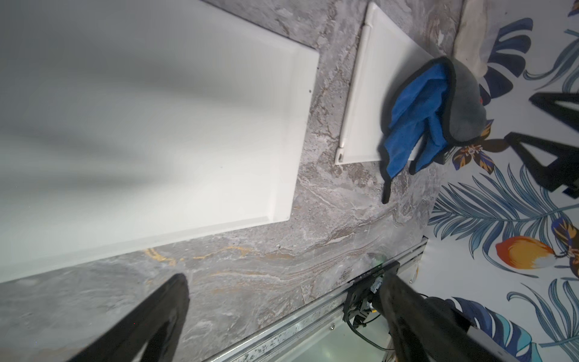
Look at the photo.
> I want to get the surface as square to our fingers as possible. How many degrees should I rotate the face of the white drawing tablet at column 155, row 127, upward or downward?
turn it down by 4 degrees
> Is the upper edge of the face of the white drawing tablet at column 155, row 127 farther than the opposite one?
nope
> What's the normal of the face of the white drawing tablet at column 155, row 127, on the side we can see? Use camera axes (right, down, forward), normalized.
x=0.60, y=0.34, z=-0.73
